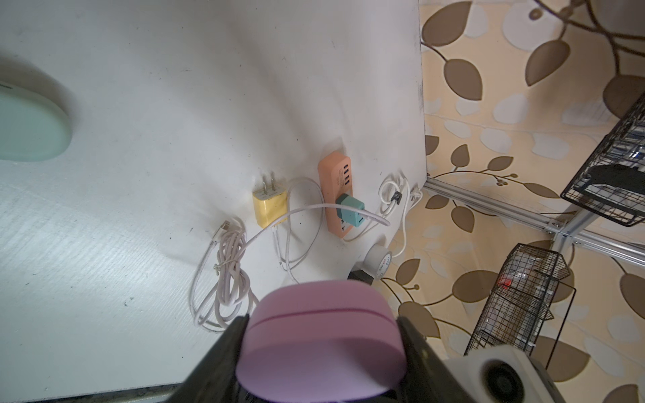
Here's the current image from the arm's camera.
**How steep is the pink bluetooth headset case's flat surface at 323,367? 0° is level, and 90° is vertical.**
44°

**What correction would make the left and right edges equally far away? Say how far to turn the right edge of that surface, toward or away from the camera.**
Turn it toward the camera by 6°

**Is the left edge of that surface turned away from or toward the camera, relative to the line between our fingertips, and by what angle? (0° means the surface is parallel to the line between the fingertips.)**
Toward the camera by 3°

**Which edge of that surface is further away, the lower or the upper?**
The lower edge

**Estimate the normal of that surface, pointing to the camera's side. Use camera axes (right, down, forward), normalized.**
(0.06, 0.39, -0.92)

